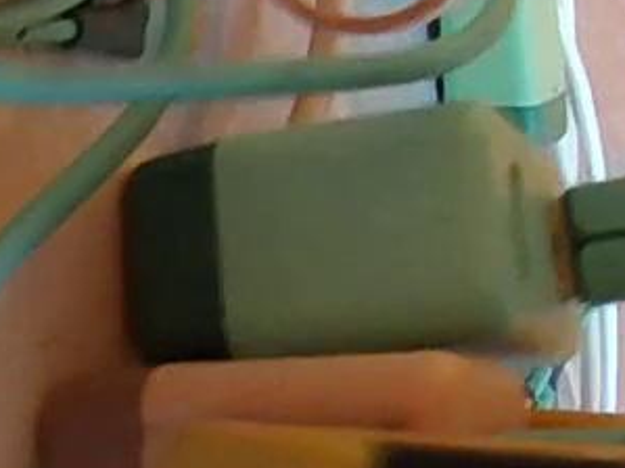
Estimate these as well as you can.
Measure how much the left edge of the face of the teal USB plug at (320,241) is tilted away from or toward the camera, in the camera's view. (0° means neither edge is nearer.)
away by 23°
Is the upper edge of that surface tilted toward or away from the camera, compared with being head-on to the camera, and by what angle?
away by 8°
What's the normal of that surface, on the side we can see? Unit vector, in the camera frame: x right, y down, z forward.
(-0.39, -0.13, -0.91)
